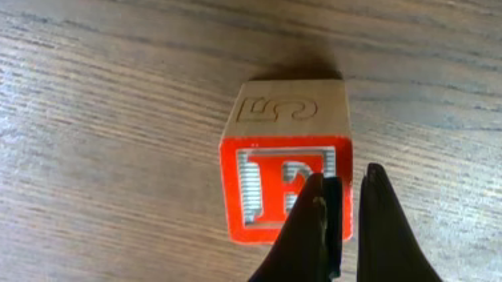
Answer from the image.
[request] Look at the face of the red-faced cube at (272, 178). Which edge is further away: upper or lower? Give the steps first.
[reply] Normal (right, down, forward): [-0.22, 0.44, -0.87]
Result: The lower edge
